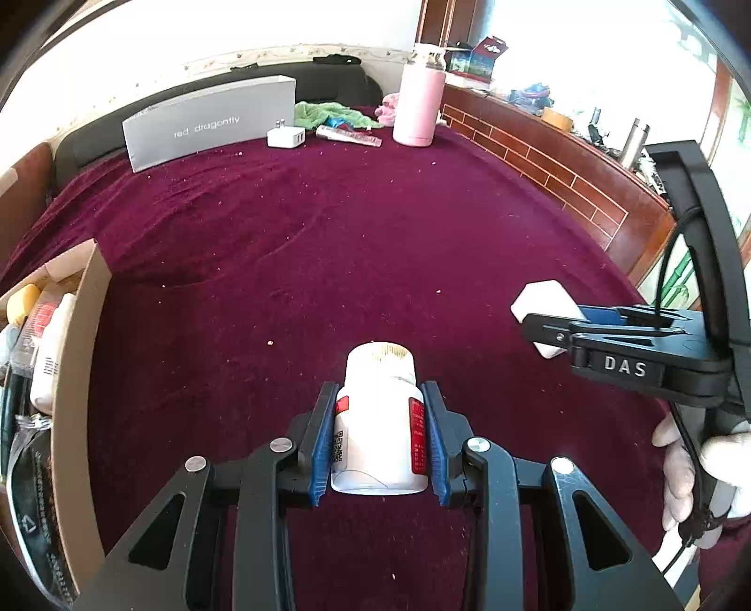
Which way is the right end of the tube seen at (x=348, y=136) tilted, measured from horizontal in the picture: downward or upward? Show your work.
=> Ends: right (x=381, y=143); left (x=315, y=131)
Result: Down.
